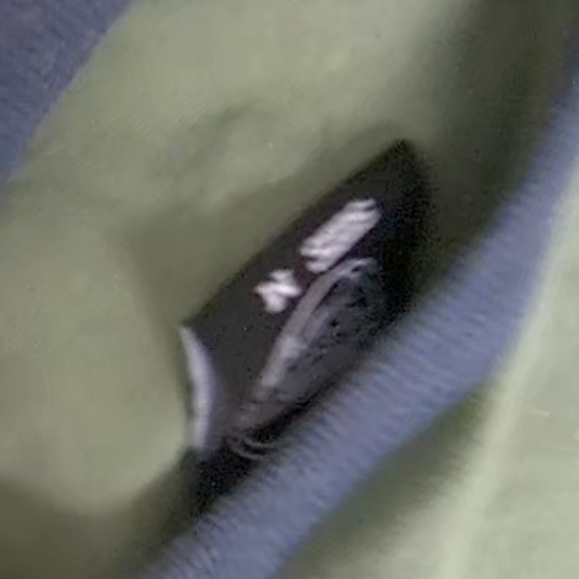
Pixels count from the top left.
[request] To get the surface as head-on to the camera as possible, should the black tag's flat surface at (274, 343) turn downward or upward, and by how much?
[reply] Turn it down by 3 degrees.
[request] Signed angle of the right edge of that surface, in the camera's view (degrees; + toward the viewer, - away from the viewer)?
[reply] -20
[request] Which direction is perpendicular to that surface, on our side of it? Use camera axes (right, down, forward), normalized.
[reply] [0.36, -0.09, -0.93]
